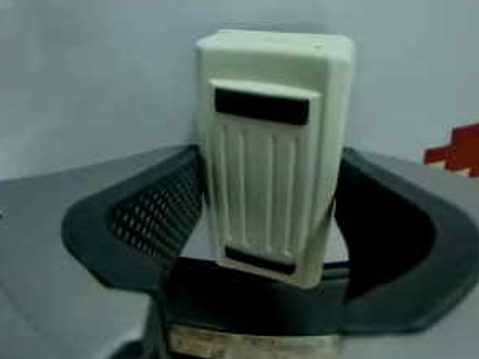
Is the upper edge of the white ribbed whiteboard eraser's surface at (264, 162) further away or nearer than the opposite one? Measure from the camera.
Nearer
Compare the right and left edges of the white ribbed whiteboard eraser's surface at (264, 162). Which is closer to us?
Right
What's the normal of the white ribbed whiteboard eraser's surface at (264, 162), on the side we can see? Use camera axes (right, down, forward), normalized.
(-0.34, 0.55, -0.77)
